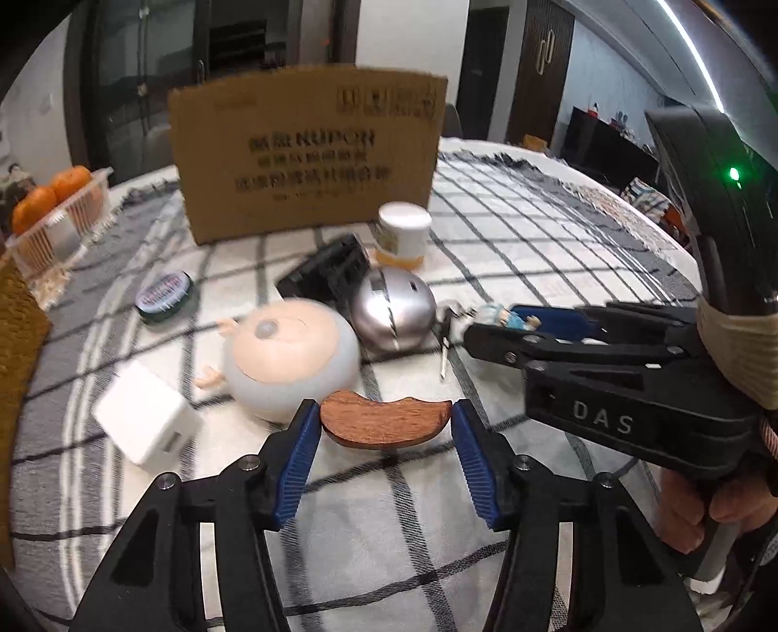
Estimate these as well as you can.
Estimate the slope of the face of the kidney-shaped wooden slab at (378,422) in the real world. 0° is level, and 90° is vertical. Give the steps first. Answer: Normal (right, down, forward): [0.13, -0.69, -0.72]
Up: [0.08, -0.71, -0.70]
Result: 3 degrees
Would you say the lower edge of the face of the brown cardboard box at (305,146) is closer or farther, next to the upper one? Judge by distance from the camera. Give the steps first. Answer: Normal (right, down, forward): [0.27, 0.71, -0.65]
Result: farther
